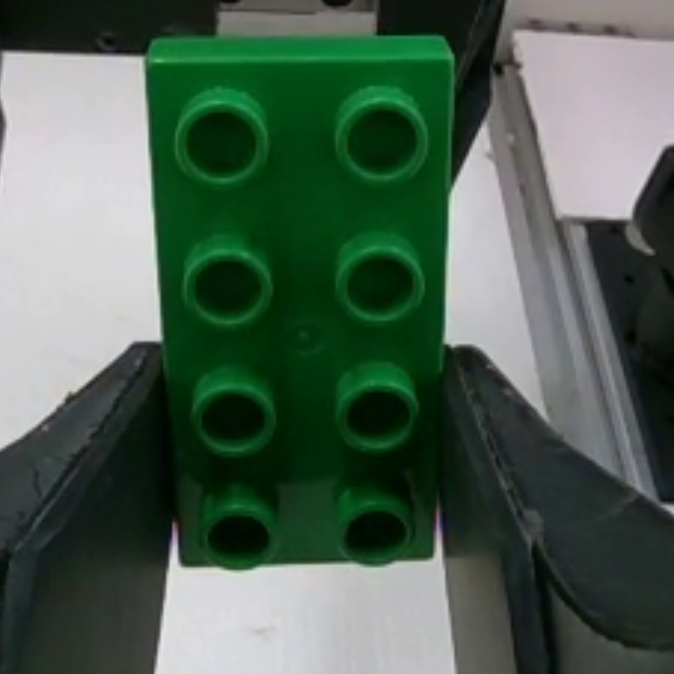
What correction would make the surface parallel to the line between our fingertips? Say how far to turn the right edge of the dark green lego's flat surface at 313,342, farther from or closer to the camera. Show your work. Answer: Normal (right, down, forward): x=0.07, y=0.48, z=-0.87
Line between the fingertips: x=1.00, y=-0.01, z=-0.01
Result: Turn it closer to the camera by 5°.
